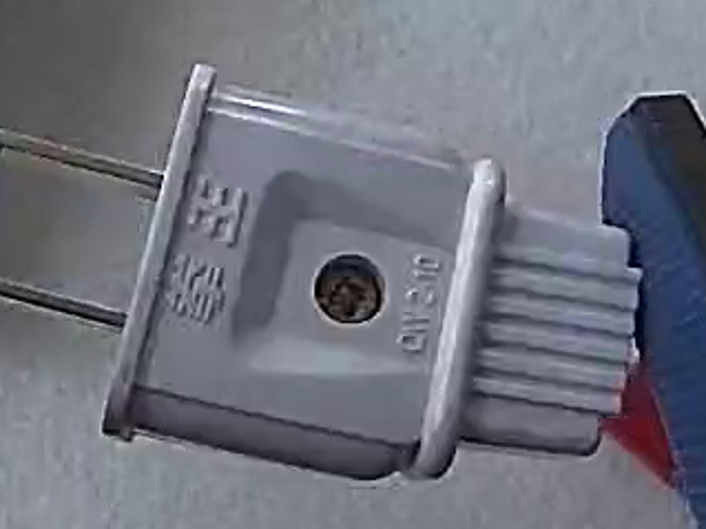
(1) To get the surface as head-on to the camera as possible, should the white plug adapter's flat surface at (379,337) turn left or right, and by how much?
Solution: turn it 6° left
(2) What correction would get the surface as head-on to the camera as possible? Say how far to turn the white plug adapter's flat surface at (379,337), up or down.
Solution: turn it 6° down
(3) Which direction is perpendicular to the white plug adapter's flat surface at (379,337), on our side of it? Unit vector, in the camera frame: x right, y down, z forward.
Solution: [0.08, -0.15, -0.99]
